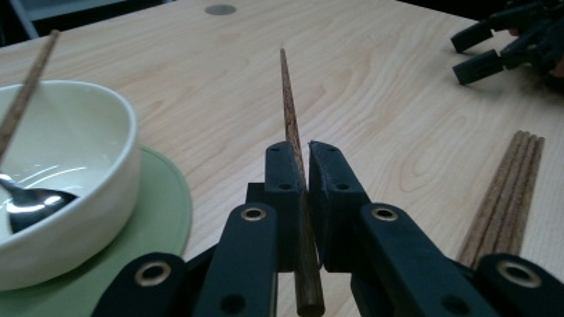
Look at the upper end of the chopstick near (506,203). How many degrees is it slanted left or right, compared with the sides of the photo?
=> right by 22°
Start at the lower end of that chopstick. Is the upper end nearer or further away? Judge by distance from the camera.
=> further away
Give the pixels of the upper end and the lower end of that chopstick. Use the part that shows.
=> (534,133) and (478,271)
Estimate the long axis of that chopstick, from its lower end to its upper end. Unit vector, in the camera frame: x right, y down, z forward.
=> [0.65, -0.50, 0.57]
